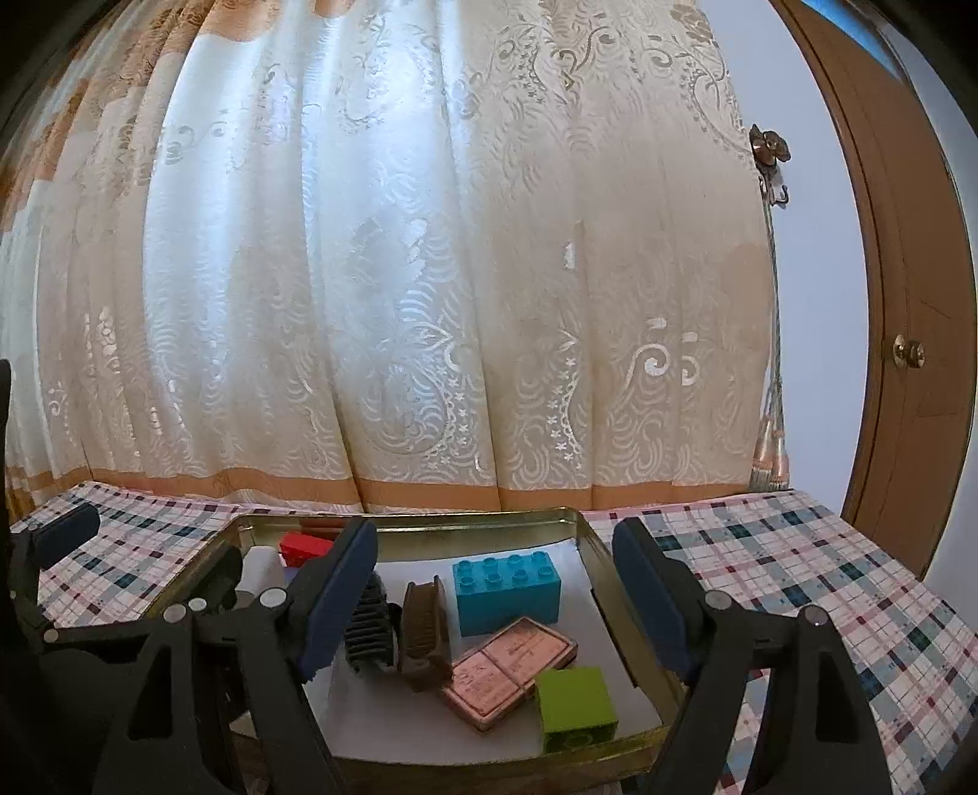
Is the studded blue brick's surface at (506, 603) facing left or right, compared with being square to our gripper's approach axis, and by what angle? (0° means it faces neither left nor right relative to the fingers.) 8 degrees right
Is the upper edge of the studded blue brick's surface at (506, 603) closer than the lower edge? yes
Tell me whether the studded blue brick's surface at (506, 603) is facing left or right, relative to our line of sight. right
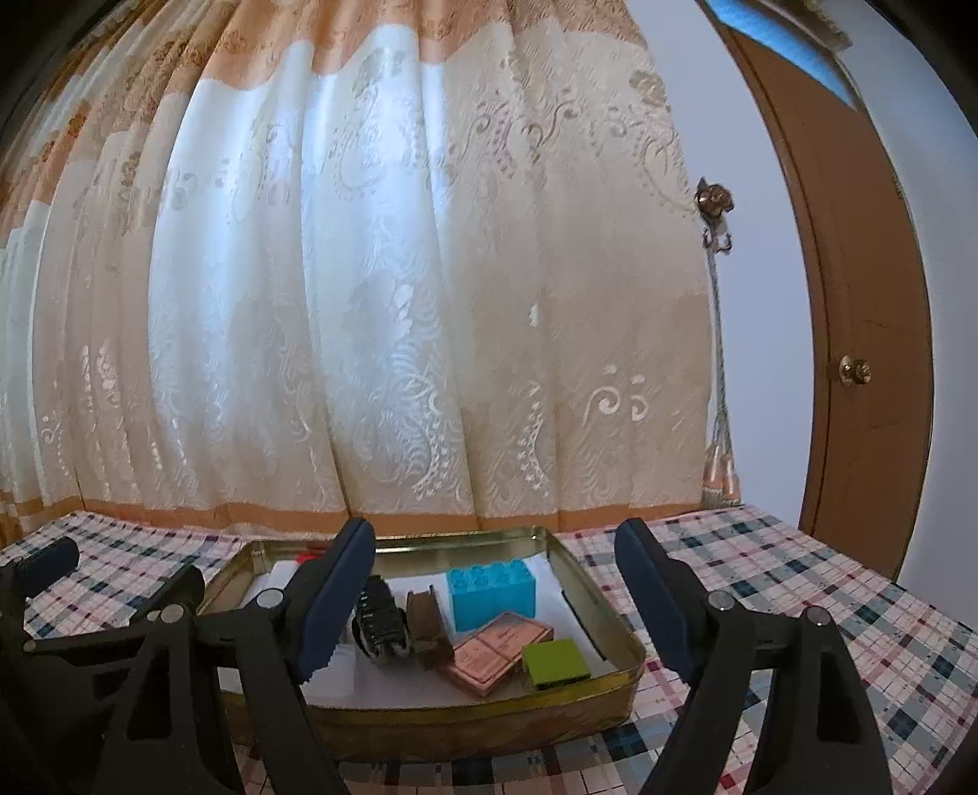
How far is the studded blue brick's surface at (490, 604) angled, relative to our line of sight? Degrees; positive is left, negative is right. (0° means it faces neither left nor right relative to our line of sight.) -15
